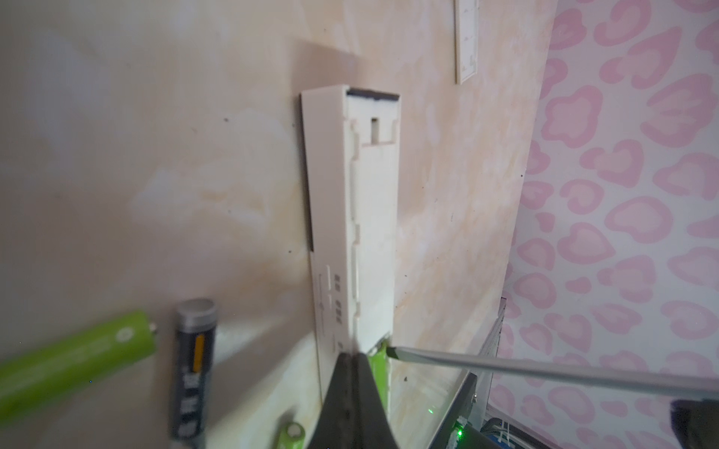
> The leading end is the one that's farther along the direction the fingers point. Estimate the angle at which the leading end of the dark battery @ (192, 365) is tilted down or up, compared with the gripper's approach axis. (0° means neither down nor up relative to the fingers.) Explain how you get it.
Ends: upper (200, 298); lower (183, 445)
Axis, lower to upper (right, down, forward): x=0.18, y=-0.98, z=-0.09
Fingers: x=-0.05, y=-0.45, z=0.89
Result: 69° up
